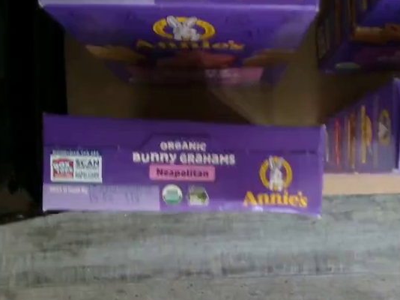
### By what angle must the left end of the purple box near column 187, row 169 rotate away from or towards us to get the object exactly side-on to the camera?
Turn it 6° towards us.

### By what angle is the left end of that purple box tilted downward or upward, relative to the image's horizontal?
1° up.

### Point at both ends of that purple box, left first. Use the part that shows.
column 42, row 166 and column 323, row 172

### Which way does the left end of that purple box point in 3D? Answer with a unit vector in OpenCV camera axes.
(-1.00, -0.02, 0.06)

